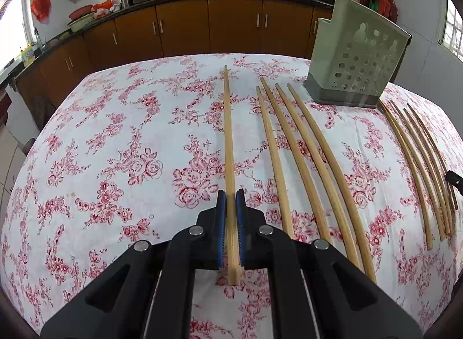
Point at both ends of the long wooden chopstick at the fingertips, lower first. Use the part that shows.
(234,285) and (225,65)

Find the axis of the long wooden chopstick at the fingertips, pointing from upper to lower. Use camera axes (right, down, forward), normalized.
x=0.04, y=0.83, z=-0.55

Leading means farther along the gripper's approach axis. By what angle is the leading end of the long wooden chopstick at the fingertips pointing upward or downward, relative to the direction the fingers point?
35 degrees up.

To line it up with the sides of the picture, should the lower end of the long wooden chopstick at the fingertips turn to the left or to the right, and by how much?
Turn it 2 degrees left.

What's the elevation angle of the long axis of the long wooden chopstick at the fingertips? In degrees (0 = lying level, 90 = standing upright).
1 degree.

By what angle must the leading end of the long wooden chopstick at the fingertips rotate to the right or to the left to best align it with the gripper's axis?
Turn it 2 degrees right.

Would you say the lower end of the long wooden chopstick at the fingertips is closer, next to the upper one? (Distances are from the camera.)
Yes.

